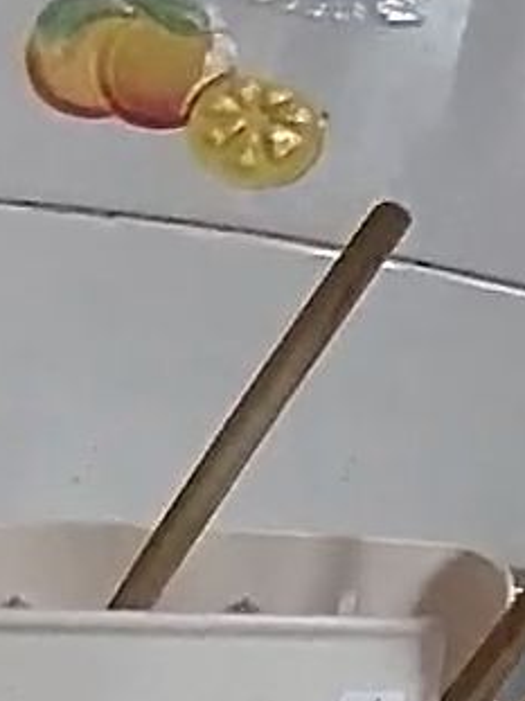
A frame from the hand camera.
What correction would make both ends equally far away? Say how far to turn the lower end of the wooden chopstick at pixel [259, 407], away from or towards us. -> Turn it towards us by 2 degrees.
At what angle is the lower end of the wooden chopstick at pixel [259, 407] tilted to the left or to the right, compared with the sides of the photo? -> Left by 34 degrees.
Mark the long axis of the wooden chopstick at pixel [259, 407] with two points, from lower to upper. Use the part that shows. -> [124, 615] and [400, 205]
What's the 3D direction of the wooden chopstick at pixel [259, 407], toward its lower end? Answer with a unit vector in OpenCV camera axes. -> (-0.54, 0.84, -0.01)
